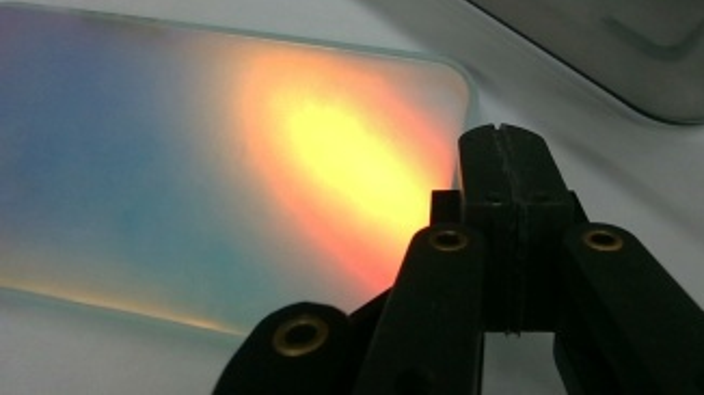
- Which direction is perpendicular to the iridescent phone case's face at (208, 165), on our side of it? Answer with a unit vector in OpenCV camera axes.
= x=-0.23, y=-0.30, z=-0.93
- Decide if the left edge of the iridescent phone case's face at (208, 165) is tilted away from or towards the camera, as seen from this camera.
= away
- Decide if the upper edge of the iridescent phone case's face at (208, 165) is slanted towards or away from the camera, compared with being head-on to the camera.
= away
